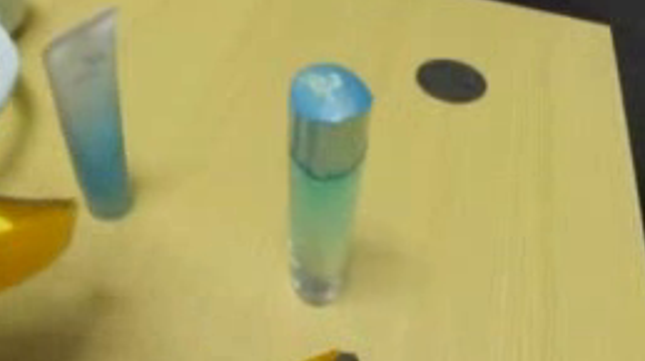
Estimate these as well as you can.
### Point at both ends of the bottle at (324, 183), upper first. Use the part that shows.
(335, 63) and (317, 302)

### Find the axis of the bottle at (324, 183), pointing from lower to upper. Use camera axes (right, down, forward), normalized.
x=0.05, y=-0.68, z=-0.74

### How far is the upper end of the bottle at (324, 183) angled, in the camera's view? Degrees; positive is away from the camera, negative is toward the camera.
-49

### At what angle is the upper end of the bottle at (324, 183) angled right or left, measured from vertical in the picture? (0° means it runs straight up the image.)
Right by 4 degrees.

